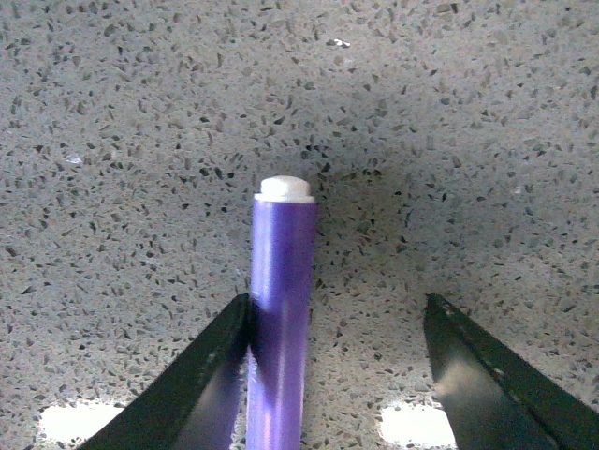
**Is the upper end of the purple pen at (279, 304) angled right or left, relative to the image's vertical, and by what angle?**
1° right

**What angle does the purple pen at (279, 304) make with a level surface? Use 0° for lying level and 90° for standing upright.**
2°

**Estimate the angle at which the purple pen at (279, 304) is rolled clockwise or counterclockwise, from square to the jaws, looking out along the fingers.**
0°

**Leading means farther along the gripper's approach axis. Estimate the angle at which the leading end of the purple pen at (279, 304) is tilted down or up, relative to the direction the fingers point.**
69° up

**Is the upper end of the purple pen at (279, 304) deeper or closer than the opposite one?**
closer

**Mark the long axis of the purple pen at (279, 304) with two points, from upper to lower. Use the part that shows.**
(281, 176) and (277, 449)

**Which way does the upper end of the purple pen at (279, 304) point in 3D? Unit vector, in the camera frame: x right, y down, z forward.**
(0.02, -0.99, -0.14)

